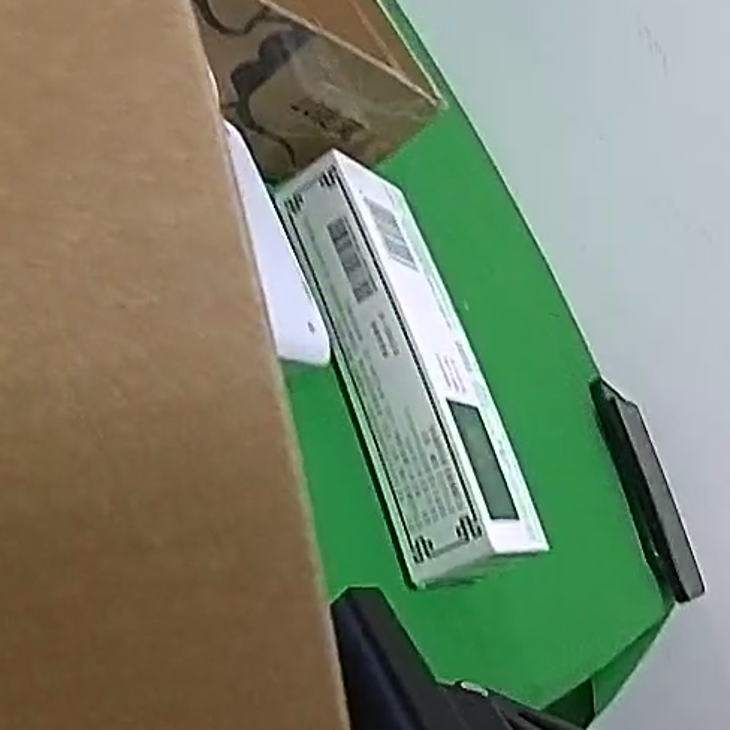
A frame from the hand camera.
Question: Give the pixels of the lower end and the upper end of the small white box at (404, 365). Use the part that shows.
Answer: (472, 579) and (325, 154)

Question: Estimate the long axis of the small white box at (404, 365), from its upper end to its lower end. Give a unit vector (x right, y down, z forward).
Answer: (0.30, 0.89, -0.34)

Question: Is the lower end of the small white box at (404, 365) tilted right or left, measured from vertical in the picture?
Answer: right

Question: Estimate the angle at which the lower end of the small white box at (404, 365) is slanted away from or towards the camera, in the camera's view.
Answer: towards by 20°

